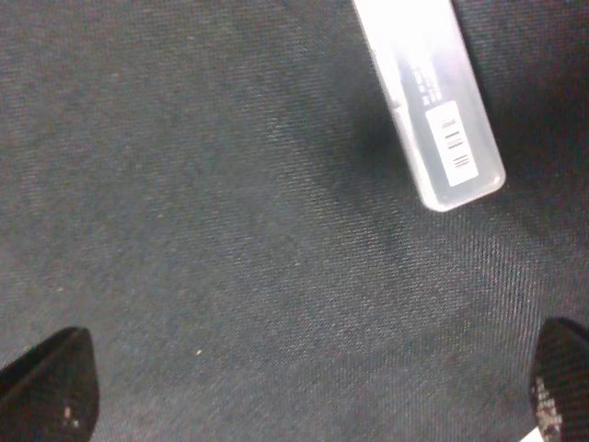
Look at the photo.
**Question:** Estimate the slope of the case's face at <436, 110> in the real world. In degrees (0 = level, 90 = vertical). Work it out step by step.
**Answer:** Normal (right, down, forward): [0.06, 0.27, -0.96]
Up: [0.06, 0.23, -0.97]
Result: 2°.

